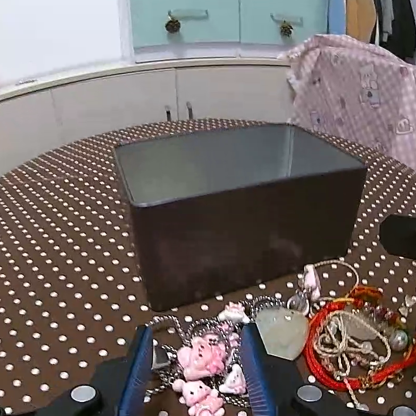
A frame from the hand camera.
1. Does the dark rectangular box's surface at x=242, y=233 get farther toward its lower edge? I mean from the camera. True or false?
true
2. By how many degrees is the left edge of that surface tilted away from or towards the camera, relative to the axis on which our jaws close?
towards the camera by 19 deg
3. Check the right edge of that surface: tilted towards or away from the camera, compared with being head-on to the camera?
away from the camera
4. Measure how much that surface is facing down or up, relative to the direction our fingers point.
down by 22 deg
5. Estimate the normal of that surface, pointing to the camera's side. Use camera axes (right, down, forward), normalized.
[0.36, 0.46, -0.81]
